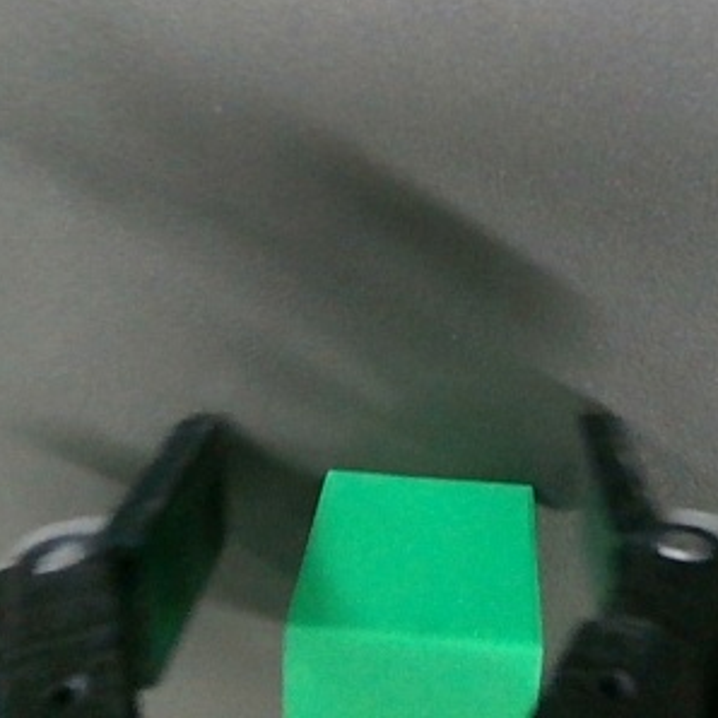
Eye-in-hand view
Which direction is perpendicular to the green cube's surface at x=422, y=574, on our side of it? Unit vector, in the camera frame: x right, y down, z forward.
[0.01, -0.87, -0.50]
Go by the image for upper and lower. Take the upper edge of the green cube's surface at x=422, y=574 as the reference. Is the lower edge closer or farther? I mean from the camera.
closer
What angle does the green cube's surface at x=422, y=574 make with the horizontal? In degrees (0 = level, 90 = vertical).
89 degrees
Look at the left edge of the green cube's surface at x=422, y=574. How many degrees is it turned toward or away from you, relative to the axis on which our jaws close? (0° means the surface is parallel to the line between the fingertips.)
toward me by 4 degrees
